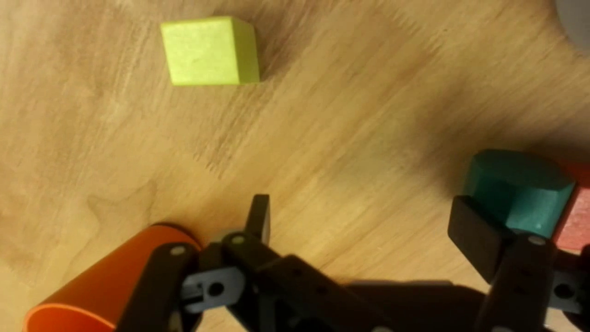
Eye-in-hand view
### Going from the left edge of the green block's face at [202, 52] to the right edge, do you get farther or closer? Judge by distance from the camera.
closer

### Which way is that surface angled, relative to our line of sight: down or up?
down

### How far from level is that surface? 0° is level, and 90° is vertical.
1°

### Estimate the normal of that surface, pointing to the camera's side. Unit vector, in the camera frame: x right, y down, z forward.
[-0.23, 0.41, -0.88]

